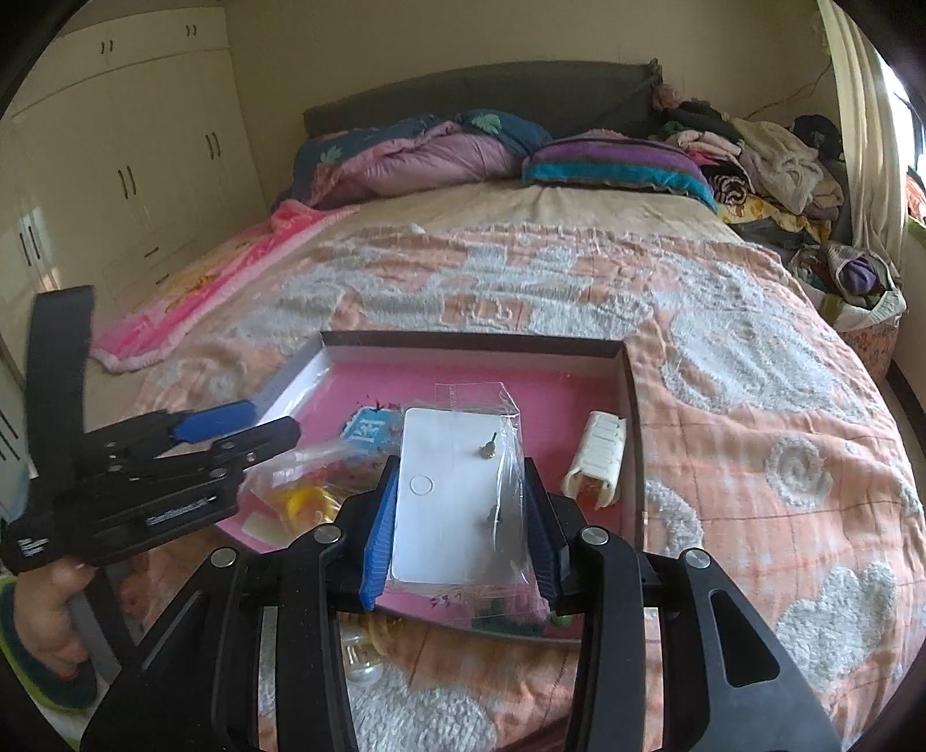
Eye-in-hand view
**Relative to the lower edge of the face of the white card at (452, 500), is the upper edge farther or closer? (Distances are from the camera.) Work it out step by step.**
Normal (right, down, forward): x=-0.02, y=-0.70, z=-0.72
Result: Farther.

